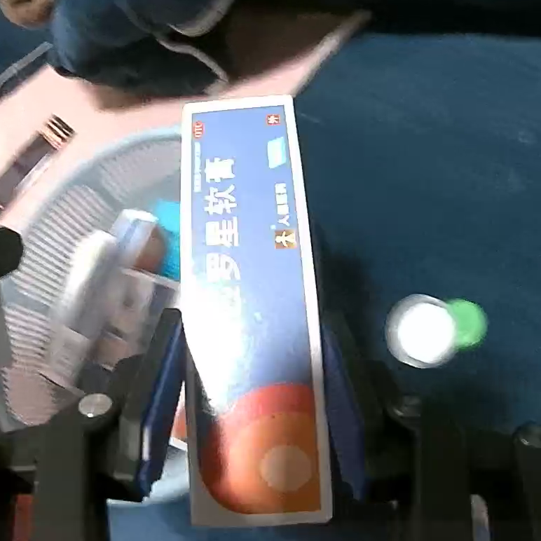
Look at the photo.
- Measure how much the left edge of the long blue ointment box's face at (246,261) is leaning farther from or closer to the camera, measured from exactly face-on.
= 4° farther
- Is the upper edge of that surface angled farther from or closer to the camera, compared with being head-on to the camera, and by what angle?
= 17° farther
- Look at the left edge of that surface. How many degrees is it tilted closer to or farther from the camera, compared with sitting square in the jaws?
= 3° farther
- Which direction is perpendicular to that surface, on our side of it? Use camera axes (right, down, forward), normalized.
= x=-0.01, y=-0.28, z=-0.96
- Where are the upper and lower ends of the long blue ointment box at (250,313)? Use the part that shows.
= (240,96) and (260,528)
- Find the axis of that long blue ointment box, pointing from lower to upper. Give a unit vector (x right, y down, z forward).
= x=-0.06, y=-0.96, z=0.26
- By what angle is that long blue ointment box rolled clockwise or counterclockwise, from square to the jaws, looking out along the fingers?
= 3° CCW
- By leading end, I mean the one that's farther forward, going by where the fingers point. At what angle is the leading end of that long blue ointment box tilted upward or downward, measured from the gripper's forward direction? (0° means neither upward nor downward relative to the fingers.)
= 55° up
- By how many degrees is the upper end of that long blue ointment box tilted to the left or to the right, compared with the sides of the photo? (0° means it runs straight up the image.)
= 3° left
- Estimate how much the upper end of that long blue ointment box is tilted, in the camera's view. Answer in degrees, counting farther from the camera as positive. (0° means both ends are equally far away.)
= 12
